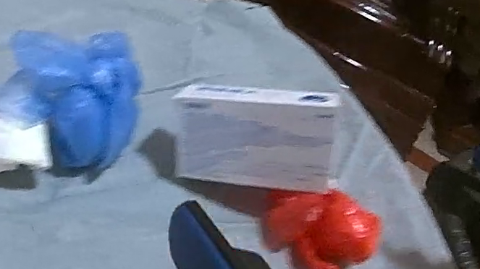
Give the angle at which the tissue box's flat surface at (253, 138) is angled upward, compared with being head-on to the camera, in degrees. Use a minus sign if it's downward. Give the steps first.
Normal (right, down, forward): [-0.17, 0.35, -0.92]
Result: -21
